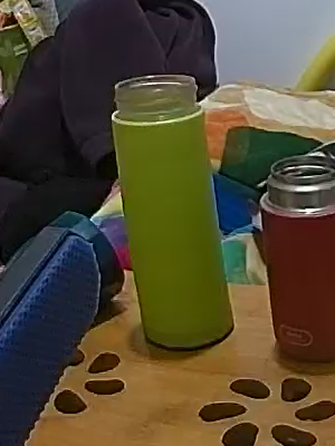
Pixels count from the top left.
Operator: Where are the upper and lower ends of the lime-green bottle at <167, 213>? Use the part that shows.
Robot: <153, 76> and <188, 349>
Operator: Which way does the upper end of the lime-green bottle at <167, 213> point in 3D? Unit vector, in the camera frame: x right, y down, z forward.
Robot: x=-0.11, y=-0.92, z=-0.37
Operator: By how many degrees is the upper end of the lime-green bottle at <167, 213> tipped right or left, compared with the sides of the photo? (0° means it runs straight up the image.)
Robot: 7 degrees left.
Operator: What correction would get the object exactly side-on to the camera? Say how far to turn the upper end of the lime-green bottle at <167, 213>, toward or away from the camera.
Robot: Turn it 22 degrees away from the camera.
